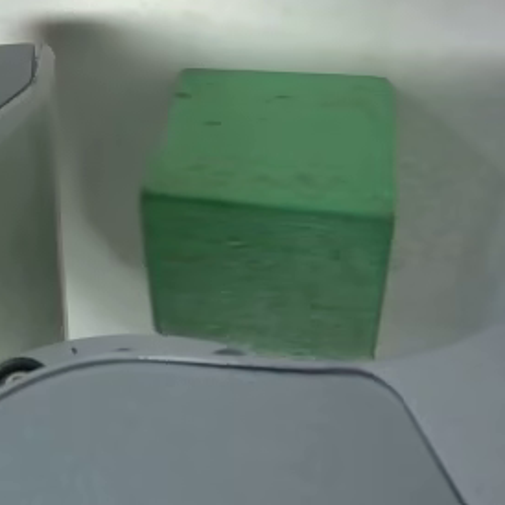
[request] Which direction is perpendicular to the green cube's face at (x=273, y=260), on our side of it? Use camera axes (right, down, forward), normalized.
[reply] [-0.07, 0.66, -0.75]
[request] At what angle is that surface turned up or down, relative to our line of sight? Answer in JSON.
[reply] {"direction": "down", "degrees": 42}
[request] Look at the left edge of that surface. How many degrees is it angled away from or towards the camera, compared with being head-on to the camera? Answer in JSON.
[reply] {"direction": "away", "degrees": 4}
